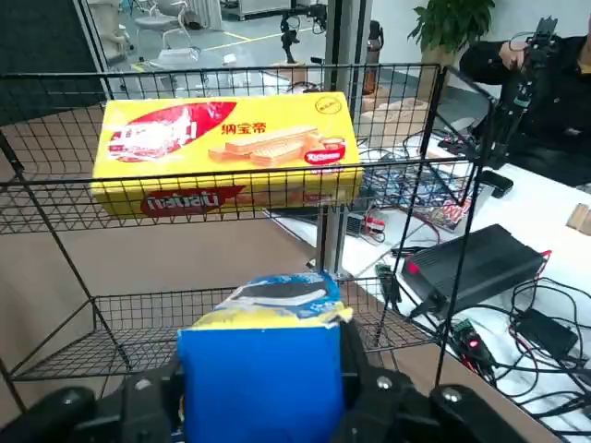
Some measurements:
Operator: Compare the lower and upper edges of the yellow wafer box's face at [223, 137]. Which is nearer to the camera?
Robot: Lower
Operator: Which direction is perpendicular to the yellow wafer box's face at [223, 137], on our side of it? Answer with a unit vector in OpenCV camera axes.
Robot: x=0.03, y=-0.50, z=-0.86
